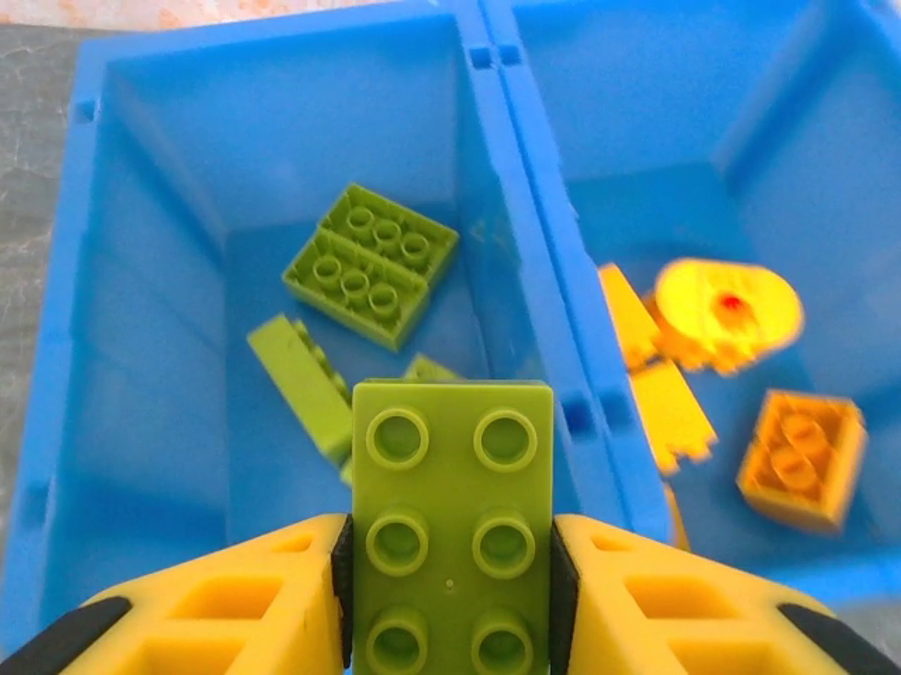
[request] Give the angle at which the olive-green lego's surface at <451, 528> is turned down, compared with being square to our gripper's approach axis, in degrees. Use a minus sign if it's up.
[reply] -25
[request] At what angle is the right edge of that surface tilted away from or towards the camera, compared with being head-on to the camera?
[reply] 1 degree towards
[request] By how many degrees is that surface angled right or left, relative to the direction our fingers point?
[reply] 0 degrees
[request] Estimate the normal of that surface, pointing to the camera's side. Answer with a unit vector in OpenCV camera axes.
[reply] x=-0.02, y=0.01, z=-1.00
